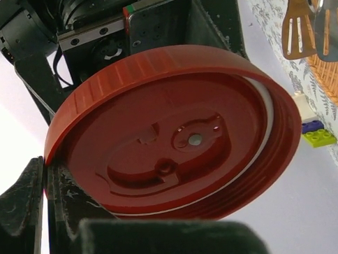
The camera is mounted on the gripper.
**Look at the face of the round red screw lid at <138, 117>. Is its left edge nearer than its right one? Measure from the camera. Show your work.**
Normal (right, down, forward): x=0.37, y=0.61, z=-0.70
Result: yes

